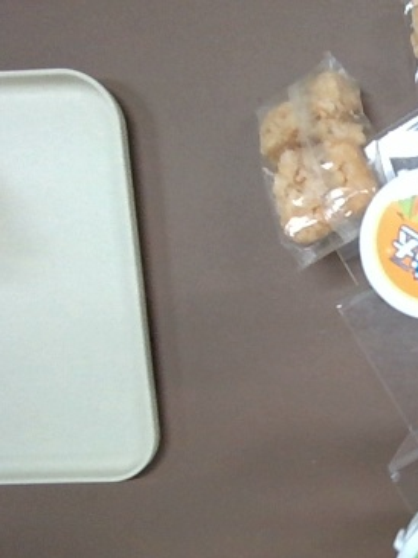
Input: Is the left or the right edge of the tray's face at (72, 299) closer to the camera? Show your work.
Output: Normal (right, down, forward): (-0.47, -0.01, -0.88)
Result: right
